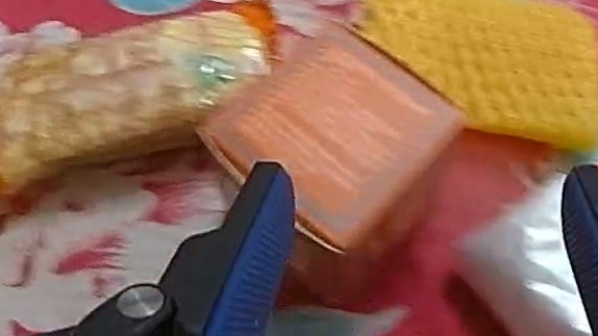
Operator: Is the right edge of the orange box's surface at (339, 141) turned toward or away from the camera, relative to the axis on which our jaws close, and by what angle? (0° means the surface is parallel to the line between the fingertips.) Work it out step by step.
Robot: Normal (right, down, forward): [-0.04, -0.43, -0.90]
Line between the fingertips: [0.98, 0.03, -0.20]
Result: 7° away
